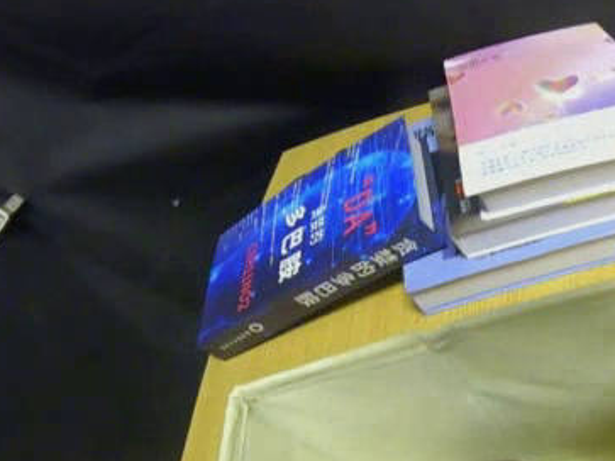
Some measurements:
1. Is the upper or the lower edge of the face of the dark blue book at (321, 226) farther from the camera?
upper
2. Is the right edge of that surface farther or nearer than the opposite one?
nearer
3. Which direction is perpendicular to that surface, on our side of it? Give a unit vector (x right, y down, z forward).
(-0.71, -0.52, -0.48)
